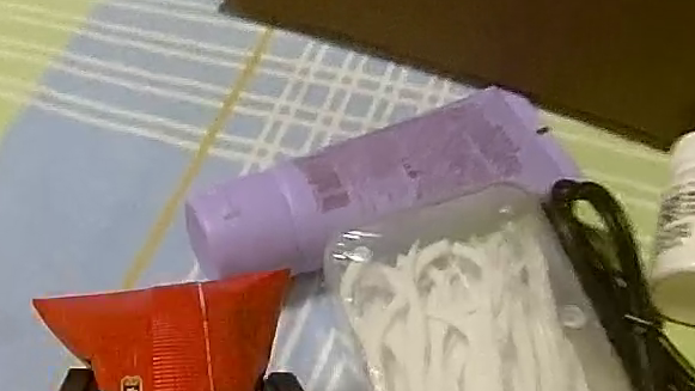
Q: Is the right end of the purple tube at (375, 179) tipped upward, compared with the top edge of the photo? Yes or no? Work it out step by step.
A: Ends: right (554, 104); left (194, 253)
Result: yes
